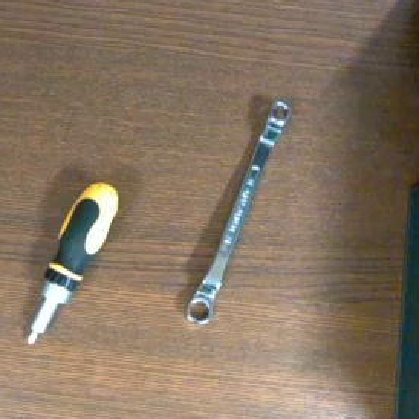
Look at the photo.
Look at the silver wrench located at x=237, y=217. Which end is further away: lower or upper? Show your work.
Ends: upper x=282, y=101; lower x=196, y=323
Axis, lower to upper (right, down, forward): (0.34, -0.90, 0.28)
Result: the upper end
